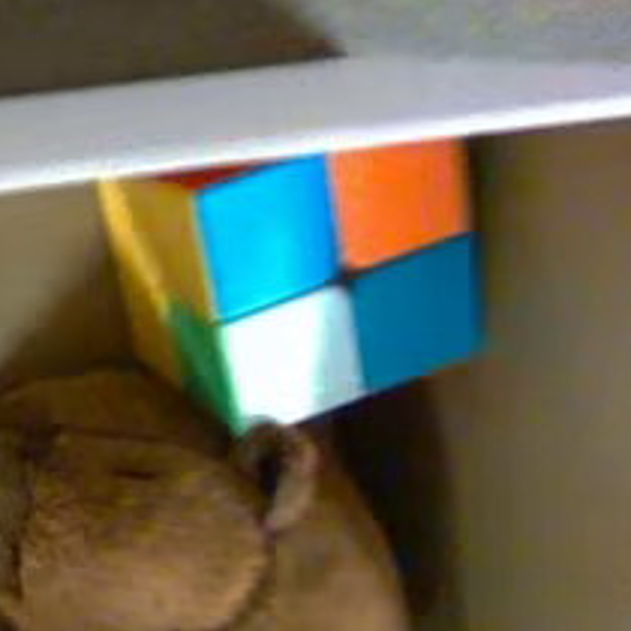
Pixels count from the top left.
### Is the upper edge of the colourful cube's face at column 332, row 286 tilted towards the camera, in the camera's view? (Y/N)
Y

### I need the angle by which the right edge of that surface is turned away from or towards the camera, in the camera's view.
32° away

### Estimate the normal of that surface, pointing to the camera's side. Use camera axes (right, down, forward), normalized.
x=0.50, y=0.23, z=-0.83

